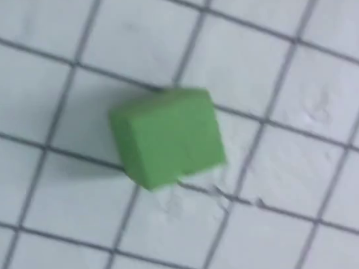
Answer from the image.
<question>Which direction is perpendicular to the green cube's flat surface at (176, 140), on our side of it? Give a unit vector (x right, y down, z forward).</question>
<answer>[0.36, 0.13, -0.92]</answer>
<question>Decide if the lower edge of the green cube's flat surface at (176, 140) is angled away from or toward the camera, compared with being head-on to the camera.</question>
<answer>away from the camera</answer>
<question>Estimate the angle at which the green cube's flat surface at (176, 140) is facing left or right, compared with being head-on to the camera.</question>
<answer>21 deg right</answer>
